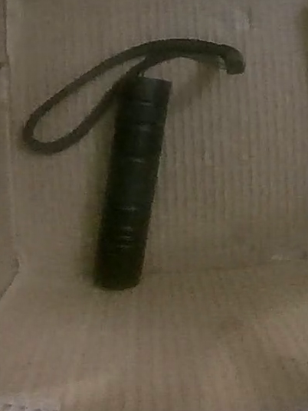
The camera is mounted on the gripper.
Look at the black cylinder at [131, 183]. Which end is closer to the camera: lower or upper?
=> The upper end
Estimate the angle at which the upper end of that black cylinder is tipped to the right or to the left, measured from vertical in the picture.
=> 11° to the right
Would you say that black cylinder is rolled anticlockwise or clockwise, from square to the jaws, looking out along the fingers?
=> Clockwise
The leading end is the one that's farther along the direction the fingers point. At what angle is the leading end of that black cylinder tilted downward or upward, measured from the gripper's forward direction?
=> 66° upward
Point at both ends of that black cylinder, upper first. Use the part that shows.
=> [152, 77] and [110, 289]
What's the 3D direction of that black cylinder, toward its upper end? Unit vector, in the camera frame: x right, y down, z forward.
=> [0.19, -0.96, -0.19]
